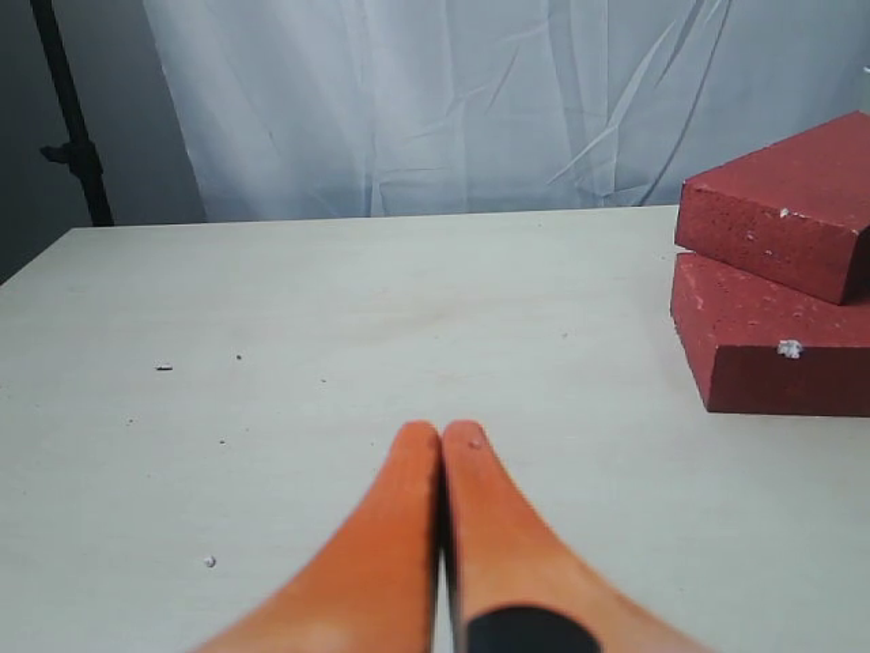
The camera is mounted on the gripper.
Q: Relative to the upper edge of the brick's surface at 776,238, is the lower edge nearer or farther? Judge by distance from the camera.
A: Farther.
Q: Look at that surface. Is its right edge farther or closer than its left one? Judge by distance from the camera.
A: Closer.
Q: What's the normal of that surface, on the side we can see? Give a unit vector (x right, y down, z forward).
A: x=-0.82, y=0.31, z=-0.47
